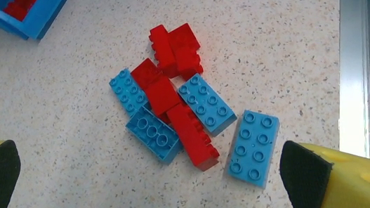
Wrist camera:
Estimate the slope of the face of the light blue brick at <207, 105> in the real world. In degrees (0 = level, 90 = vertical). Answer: 1 deg
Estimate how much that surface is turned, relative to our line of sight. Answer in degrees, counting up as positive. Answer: 20
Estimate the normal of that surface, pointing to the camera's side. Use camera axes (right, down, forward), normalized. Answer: [-0.31, -0.33, -0.89]
